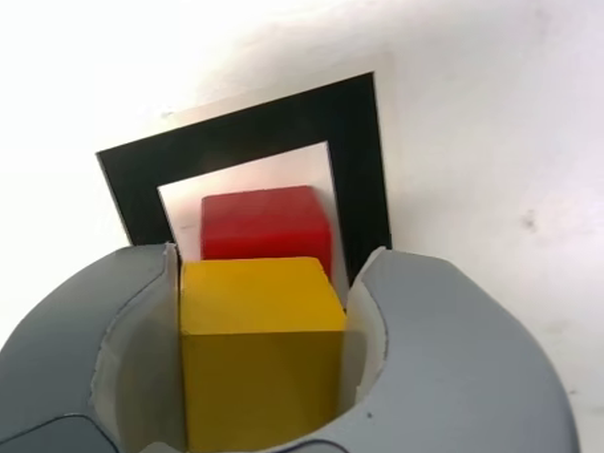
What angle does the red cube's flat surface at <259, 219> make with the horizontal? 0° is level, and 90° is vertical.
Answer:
89 deg.
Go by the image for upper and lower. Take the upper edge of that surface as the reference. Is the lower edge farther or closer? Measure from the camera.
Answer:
Closer.
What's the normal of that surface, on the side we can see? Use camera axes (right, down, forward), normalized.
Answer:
(-0.03, -0.92, -0.39)
